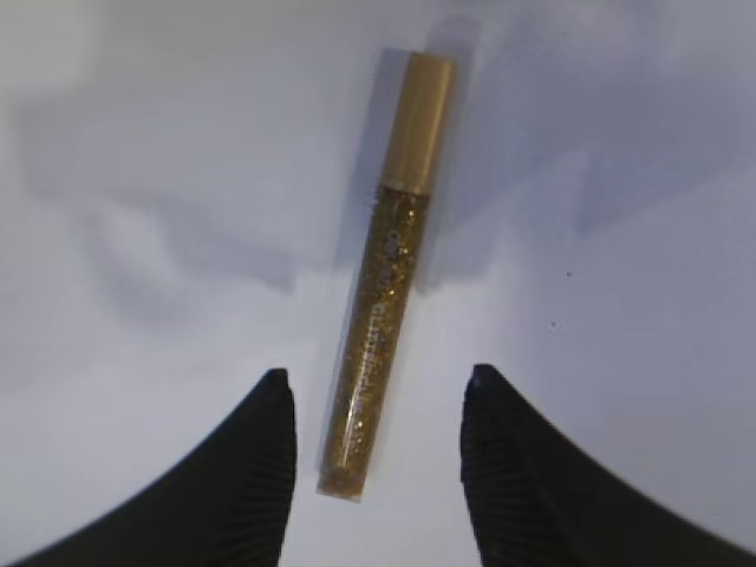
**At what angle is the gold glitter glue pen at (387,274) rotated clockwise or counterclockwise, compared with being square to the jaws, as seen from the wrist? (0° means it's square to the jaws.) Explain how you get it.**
Ends: upper (436,55); lower (337,497)
Axis, lower to upper (right, down, forward): x=0.20, y=-0.91, z=-0.35
Fingers: x=-0.02, y=-0.45, z=0.89
Result: 11° CW

